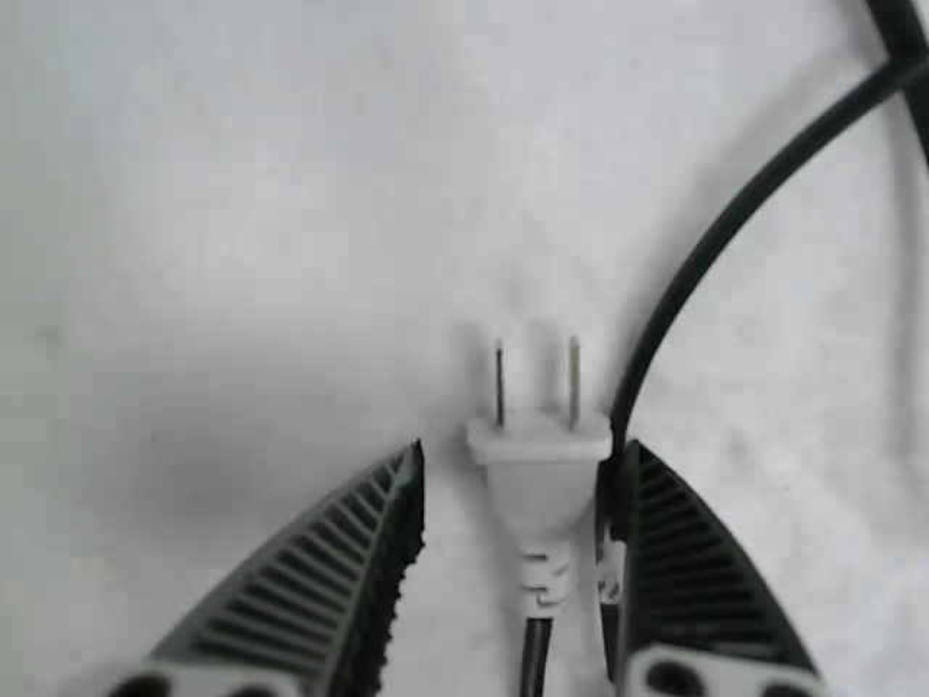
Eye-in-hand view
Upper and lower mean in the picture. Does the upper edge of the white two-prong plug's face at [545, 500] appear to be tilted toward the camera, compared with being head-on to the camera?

Yes

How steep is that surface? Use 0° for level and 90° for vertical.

5 deg

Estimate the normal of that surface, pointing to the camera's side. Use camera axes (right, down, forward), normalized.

[-0.04, 0.43, -0.90]

